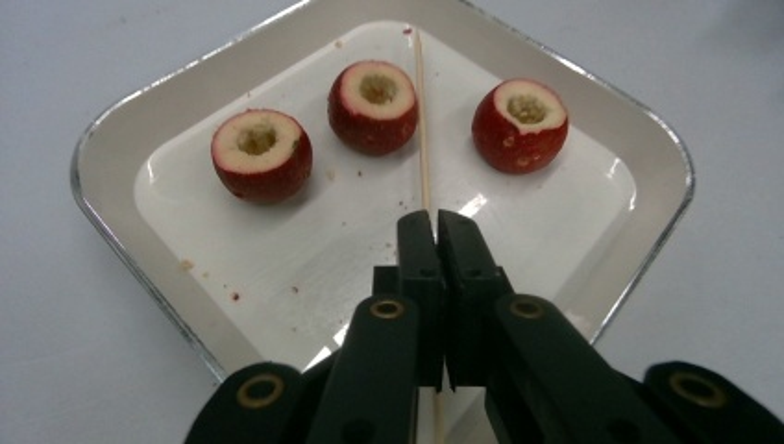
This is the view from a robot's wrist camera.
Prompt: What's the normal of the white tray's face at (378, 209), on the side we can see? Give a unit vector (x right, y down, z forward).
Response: [0.05, -0.48, -0.88]

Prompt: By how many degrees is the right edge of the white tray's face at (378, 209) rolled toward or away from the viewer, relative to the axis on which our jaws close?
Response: away by 3°

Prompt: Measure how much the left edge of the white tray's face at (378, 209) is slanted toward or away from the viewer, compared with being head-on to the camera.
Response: toward by 1°

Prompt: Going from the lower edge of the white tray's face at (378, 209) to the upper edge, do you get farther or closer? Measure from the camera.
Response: farther

